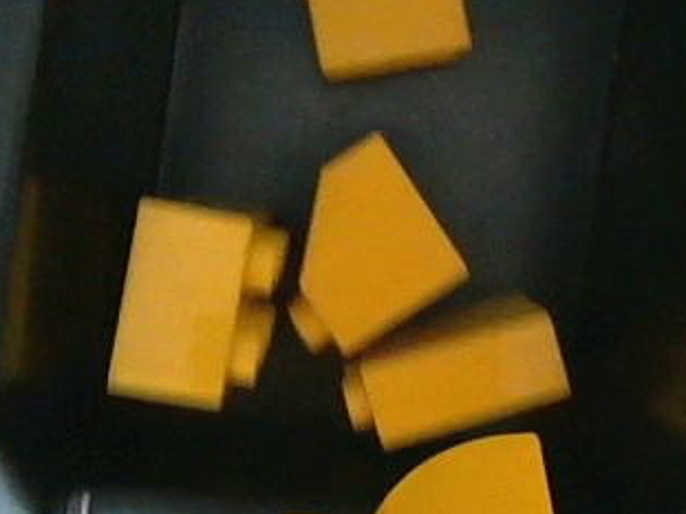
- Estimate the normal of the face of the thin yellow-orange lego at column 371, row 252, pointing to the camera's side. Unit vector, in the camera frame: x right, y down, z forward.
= x=-0.01, y=0.06, z=-1.00
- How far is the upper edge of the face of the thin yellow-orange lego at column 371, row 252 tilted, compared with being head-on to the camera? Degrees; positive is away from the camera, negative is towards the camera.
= -3
